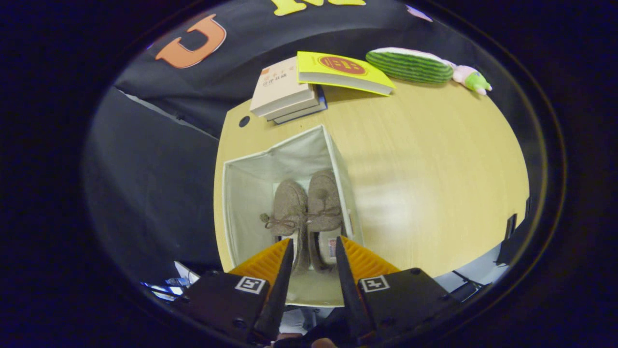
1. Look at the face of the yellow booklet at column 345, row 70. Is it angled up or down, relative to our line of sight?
up
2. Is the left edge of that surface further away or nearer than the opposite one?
nearer
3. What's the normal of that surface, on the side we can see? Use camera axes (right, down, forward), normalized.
[0.16, -0.28, -0.95]
